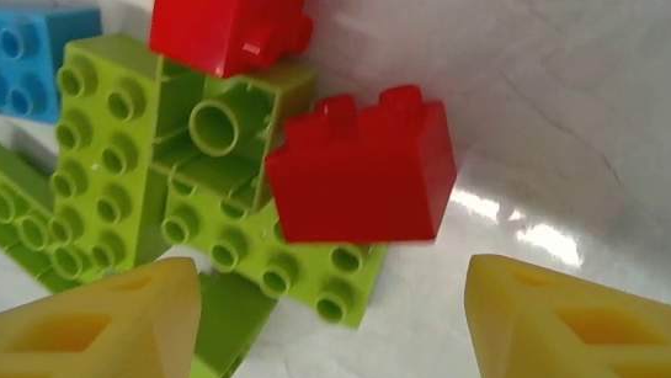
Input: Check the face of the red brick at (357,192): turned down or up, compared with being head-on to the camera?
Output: Down.
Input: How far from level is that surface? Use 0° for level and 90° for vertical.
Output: 1°.
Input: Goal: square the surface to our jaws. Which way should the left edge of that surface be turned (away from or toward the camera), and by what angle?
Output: Turn it toward the camera by 21°.
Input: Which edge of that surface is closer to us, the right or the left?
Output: The right edge.
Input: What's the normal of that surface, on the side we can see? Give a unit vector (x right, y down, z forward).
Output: (-0.34, 0.42, -0.84)
